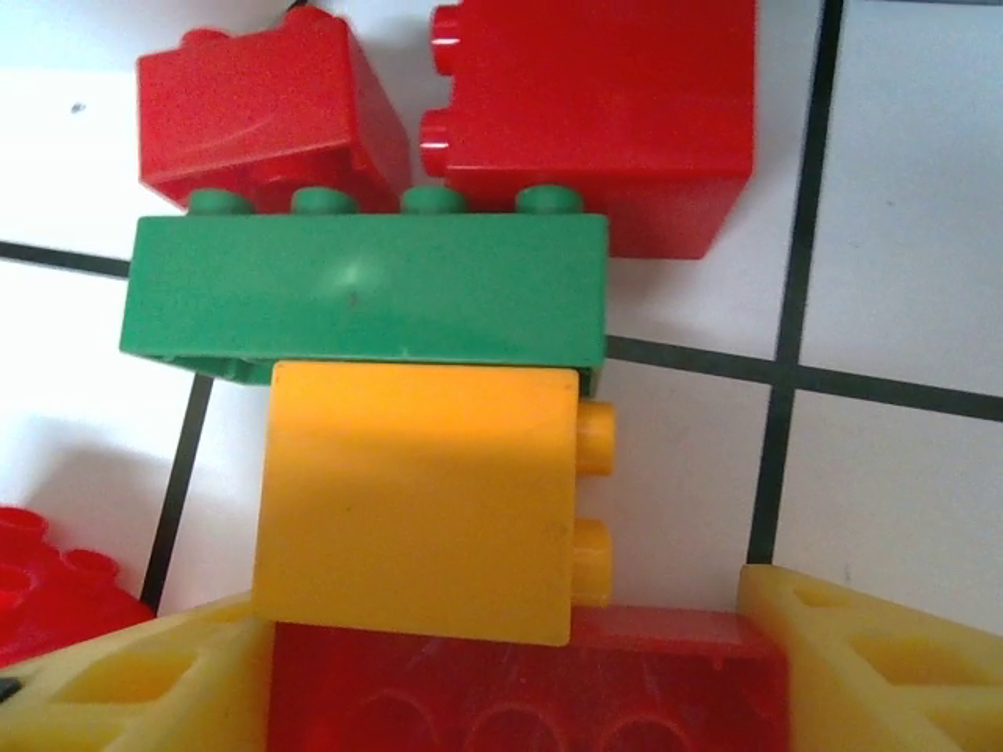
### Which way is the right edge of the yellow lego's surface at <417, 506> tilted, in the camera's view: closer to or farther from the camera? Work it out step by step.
Normal (right, down, forward): x=-0.12, y=-0.14, z=-0.98
Result: closer

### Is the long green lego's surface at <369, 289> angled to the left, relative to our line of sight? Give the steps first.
Normal (right, down, forward): x=-0.13, y=-0.16, z=-0.98
Result: yes

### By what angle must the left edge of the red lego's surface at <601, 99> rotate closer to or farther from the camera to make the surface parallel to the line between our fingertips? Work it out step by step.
Normal (right, down, forward): x=-0.13, y=-0.12, z=-0.98
Line between the fingertips: x=1.00, y=-0.02, z=-0.01
Result: turn it 7 degrees closer to the camera

